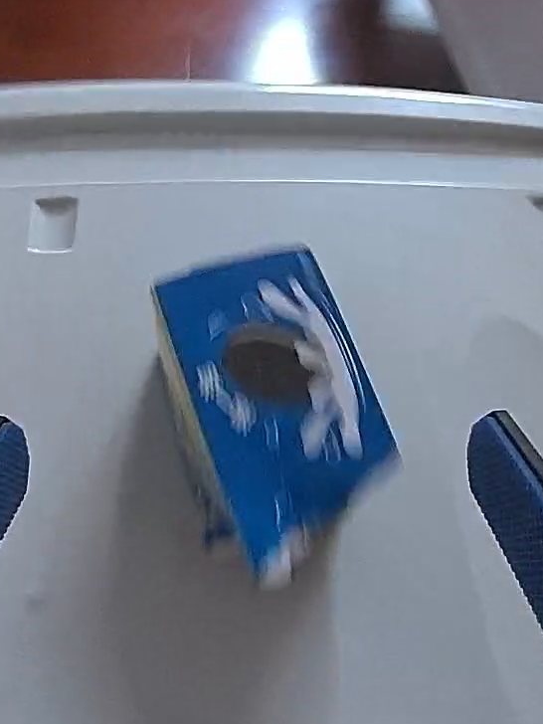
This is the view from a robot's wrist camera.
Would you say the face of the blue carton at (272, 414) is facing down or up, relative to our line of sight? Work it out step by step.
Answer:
Normal (right, down, forward): x=0.10, y=-0.30, z=-0.95
Result: up
